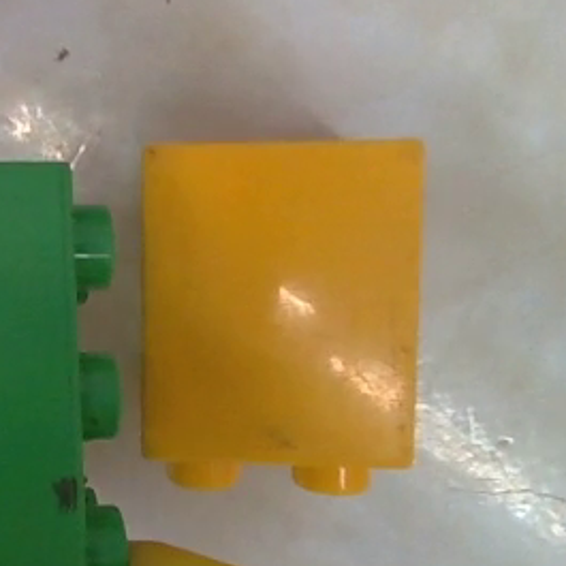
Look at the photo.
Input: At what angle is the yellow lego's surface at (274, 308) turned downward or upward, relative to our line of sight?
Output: 7° downward
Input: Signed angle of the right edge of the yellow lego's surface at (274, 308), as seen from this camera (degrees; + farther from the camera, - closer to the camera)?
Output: 8
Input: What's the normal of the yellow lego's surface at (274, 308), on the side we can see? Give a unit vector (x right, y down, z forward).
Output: [0.15, 0.10, -0.98]
